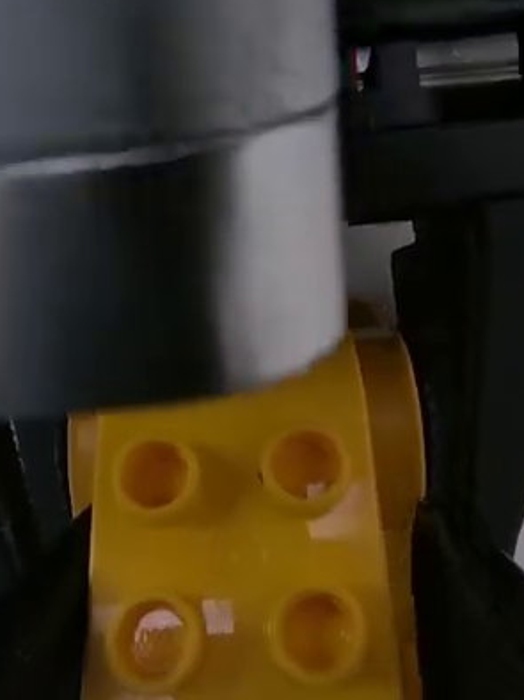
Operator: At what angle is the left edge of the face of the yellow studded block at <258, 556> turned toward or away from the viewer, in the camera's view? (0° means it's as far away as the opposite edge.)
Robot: 1 deg toward
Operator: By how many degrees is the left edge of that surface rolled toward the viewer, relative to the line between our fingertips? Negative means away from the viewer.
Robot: 3
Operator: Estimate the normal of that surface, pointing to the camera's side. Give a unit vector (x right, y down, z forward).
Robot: (0.03, -0.33, -0.94)
